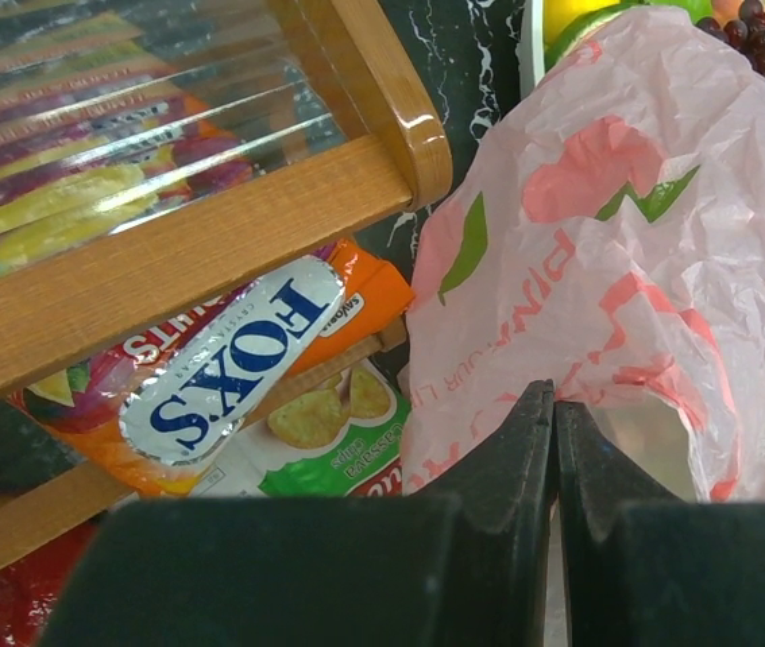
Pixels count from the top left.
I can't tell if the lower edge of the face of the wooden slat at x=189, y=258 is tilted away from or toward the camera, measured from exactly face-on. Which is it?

Toward.

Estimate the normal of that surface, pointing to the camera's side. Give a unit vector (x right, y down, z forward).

x=0.15, y=-0.14, z=-0.98

